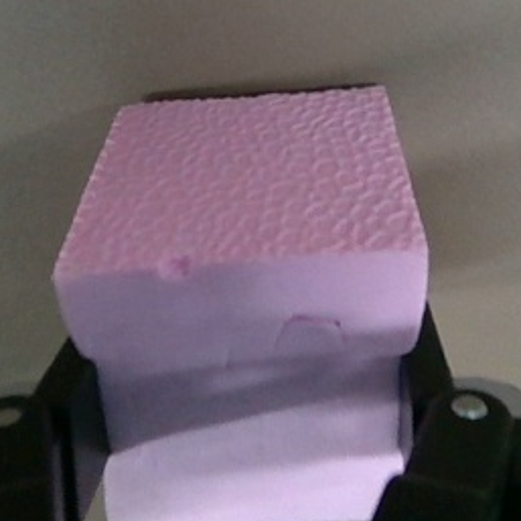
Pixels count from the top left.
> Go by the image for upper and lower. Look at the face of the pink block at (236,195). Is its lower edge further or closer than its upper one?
closer
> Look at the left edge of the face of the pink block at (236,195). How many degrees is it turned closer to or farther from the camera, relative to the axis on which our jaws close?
2 degrees farther
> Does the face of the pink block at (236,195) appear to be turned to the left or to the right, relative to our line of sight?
left
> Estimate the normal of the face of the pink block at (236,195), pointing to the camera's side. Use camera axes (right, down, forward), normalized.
(-0.07, -0.79, -0.61)
